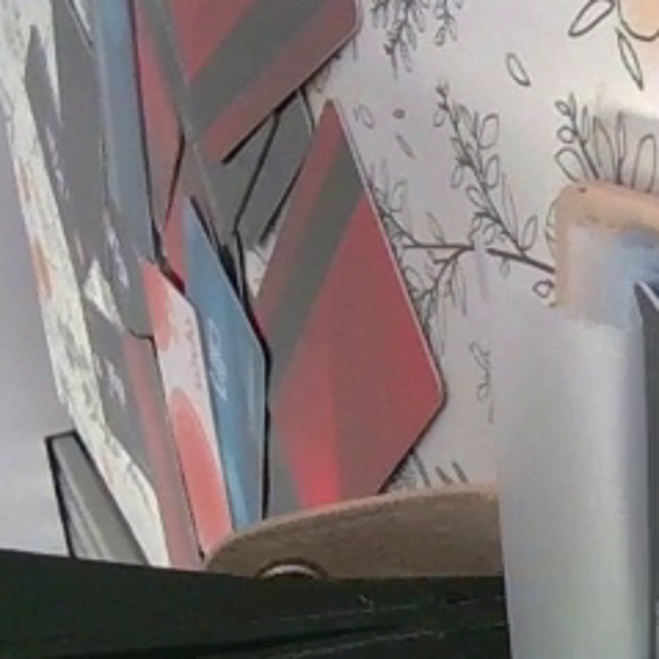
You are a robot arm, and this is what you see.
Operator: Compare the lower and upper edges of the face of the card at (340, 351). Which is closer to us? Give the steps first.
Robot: Normal (right, down, forward): x=-0.93, y=0.19, z=-0.31
Result: the upper edge
